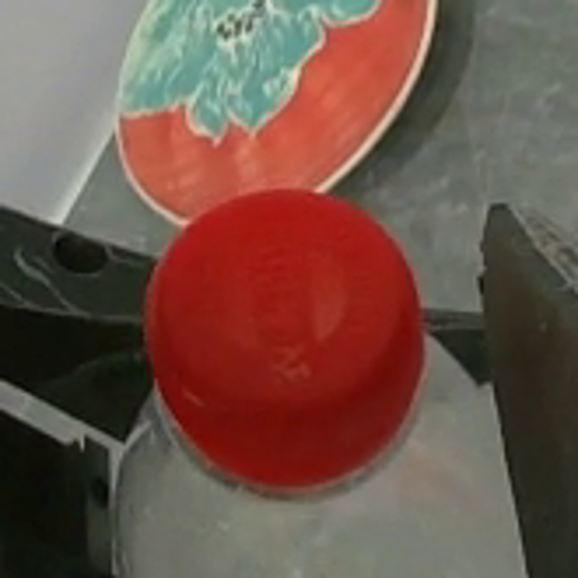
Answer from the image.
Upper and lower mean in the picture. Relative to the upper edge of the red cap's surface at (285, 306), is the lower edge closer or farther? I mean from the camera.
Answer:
Closer.
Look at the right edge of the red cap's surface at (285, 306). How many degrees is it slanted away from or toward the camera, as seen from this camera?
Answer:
Away by 1 degree.
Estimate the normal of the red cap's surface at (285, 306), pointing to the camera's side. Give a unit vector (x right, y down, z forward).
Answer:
[0.02, -0.42, -0.91]
